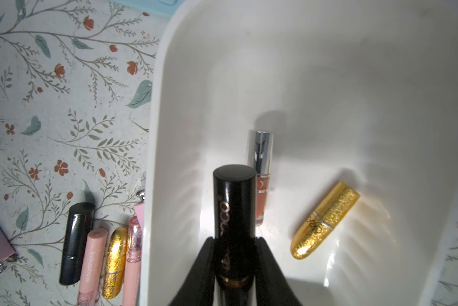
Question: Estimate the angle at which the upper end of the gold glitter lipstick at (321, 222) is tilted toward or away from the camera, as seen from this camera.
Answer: 11° toward the camera.

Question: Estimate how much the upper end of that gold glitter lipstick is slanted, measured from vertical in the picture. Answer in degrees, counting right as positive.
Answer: 39

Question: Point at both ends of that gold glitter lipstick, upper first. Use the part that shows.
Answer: (350, 187) and (293, 257)

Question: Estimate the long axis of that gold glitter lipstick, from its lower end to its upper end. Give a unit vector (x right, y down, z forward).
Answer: x=0.55, y=-0.80, z=-0.21

